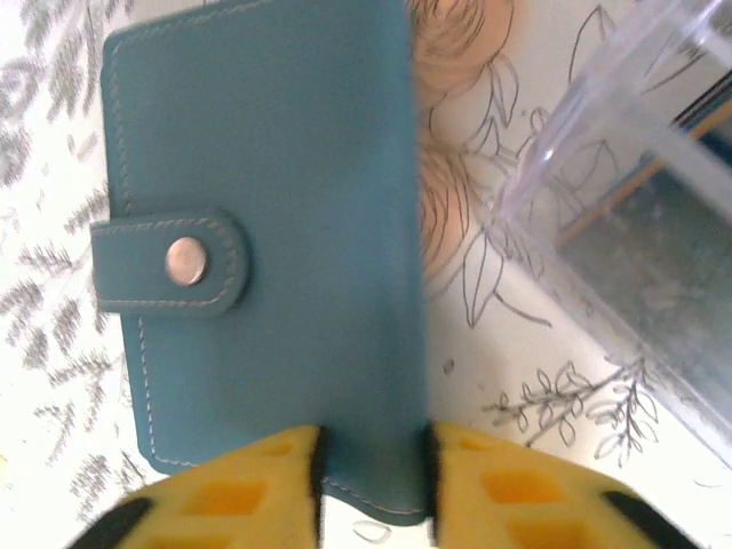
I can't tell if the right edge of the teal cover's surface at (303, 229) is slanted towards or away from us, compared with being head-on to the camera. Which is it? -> Towards us
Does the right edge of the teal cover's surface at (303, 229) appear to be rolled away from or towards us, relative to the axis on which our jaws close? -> Towards us
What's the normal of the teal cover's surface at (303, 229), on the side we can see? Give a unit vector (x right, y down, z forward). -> (-0.39, 0.11, -0.91)
